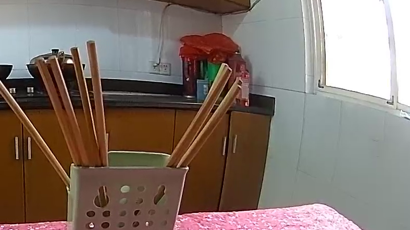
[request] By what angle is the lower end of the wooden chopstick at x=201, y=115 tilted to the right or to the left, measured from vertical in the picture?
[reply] Left by 30 degrees
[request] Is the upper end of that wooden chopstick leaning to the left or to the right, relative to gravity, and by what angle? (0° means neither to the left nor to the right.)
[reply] Right by 25 degrees
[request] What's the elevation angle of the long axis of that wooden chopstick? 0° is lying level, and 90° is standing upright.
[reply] 64 degrees
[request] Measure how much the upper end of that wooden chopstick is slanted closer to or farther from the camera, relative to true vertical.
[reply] Closer by 8 degrees
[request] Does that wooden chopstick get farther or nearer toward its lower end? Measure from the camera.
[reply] Farther
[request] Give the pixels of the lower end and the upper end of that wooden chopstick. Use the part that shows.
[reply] x=172, y=164 and x=229, y=66
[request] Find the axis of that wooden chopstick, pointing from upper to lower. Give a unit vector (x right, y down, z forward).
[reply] [-0.52, 0.83, 0.19]
